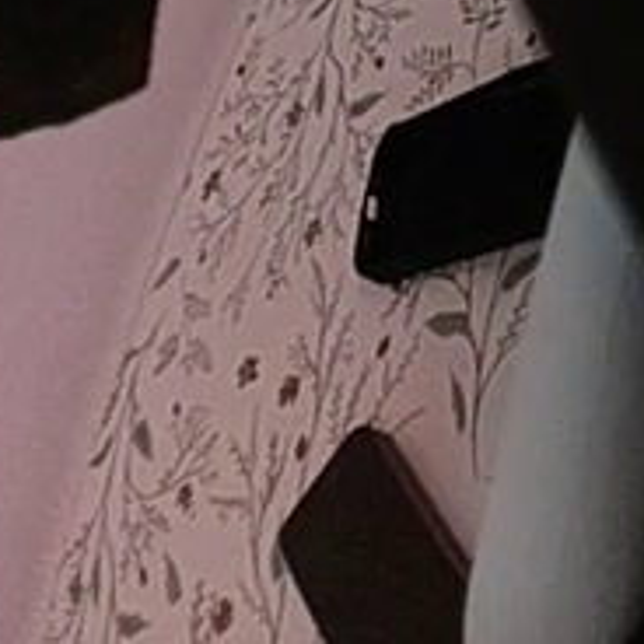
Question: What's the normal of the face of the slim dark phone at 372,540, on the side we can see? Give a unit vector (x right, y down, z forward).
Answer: [-0.77, -0.35, -0.54]

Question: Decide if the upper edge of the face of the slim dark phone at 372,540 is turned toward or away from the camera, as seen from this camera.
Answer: away from the camera

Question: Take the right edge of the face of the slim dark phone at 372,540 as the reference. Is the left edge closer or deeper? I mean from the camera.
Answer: deeper

